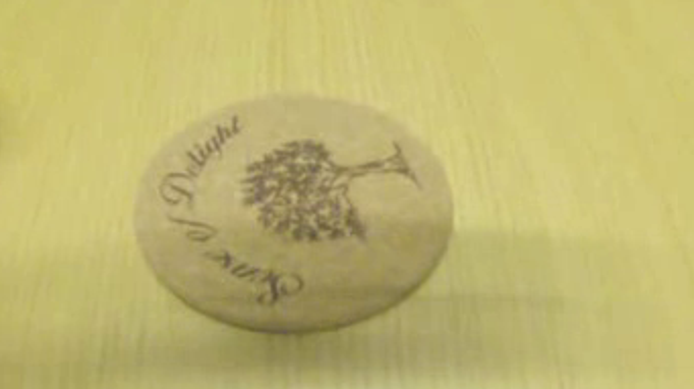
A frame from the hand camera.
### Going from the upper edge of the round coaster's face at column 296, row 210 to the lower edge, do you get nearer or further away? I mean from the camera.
Nearer.

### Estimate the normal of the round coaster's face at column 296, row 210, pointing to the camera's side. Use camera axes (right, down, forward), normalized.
[0.07, -0.61, -0.79]

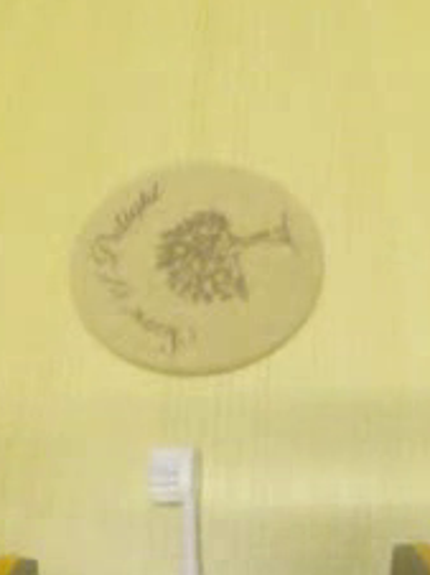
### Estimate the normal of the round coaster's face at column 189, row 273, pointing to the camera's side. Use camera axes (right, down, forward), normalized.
[-0.03, -0.50, -0.87]

